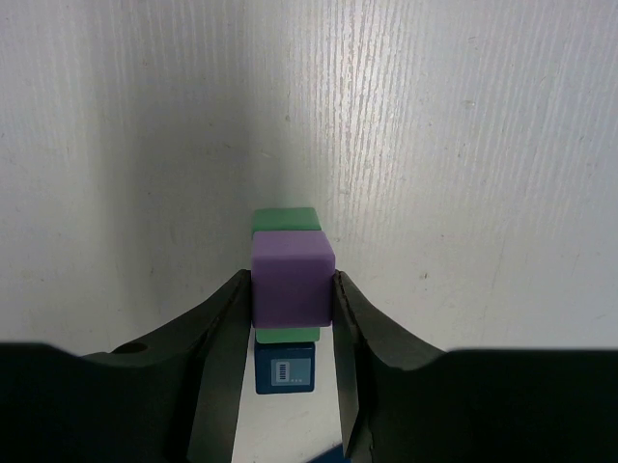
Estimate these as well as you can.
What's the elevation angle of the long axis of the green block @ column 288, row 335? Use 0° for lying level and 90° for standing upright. 1 degree
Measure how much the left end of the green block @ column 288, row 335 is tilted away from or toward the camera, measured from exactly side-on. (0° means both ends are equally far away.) 1 degree toward
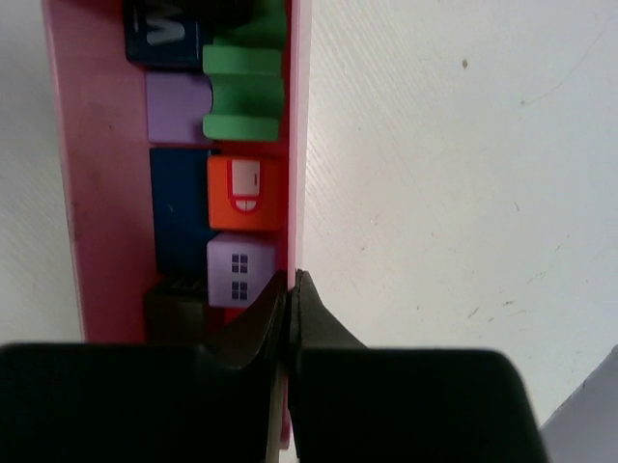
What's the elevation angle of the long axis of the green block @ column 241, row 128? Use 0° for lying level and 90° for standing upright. 20 degrees
